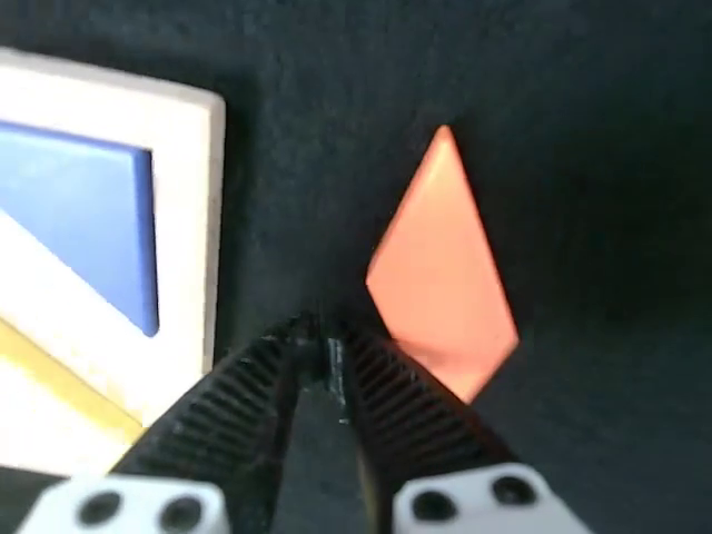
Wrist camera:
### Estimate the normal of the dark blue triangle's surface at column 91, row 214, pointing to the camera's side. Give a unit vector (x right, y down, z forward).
(-0.08, 0.57, -0.82)

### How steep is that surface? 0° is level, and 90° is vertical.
2 deg

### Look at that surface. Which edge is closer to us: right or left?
The right edge

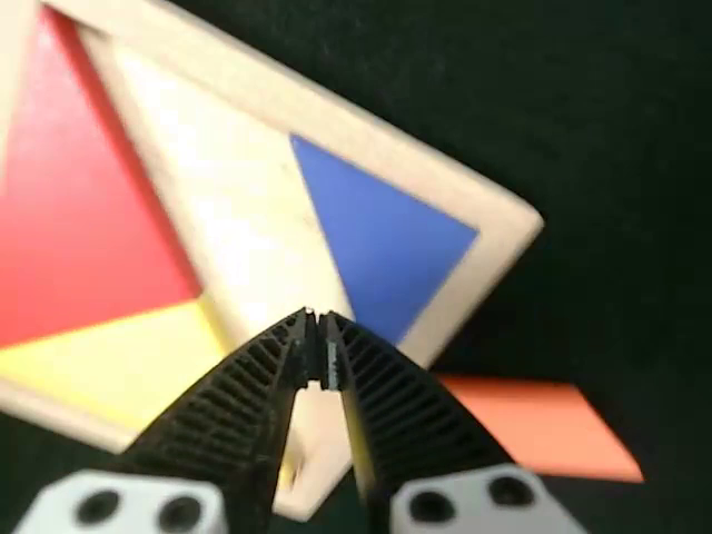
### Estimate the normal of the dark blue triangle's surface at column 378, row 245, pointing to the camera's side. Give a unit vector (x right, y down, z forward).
(-0.04, 0.46, -0.89)

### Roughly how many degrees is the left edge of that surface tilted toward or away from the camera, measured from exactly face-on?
0 deg

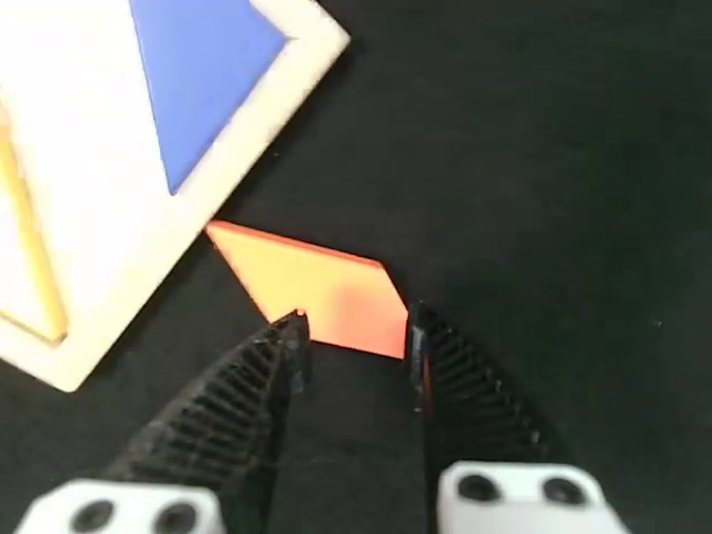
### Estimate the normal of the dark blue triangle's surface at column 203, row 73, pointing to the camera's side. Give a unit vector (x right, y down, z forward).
(0.11, 0.32, -0.94)

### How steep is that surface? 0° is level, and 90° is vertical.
2 deg

